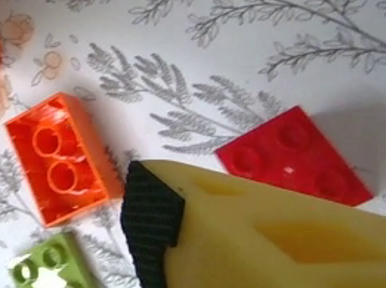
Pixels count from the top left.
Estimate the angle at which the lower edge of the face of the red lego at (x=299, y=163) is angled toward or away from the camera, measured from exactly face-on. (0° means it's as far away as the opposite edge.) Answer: toward the camera by 3°
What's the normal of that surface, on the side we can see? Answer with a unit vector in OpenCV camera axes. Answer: x=-0.24, y=-0.08, z=-0.97
